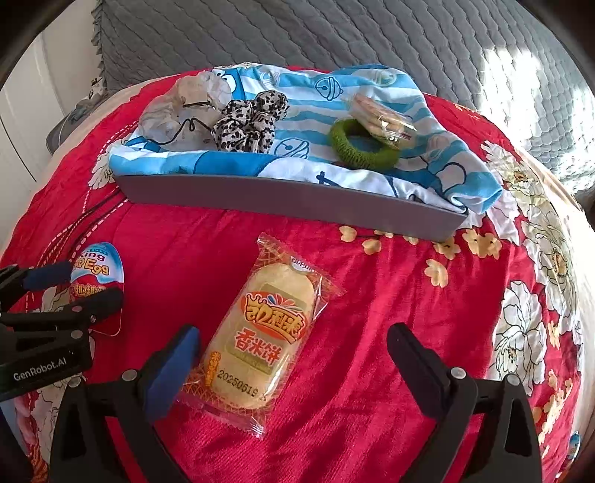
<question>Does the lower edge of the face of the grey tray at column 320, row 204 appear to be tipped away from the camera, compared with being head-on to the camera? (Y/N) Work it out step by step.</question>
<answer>Normal (right, down, forward): (-0.16, 0.80, -0.57)
Result: Y</answer>
